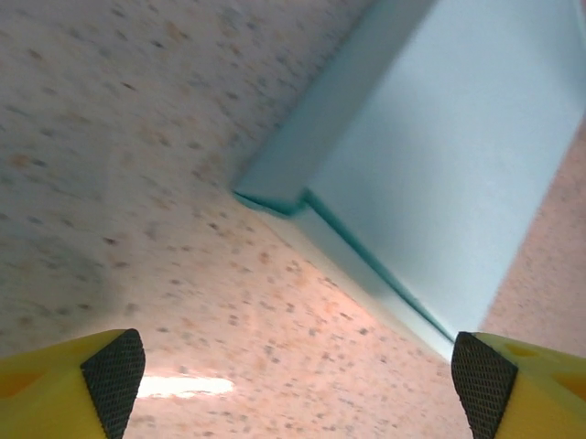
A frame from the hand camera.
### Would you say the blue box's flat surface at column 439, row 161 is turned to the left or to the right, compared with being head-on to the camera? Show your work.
Normal (right, down, forward): [0.53, 0.14, -0.84]
Result: right

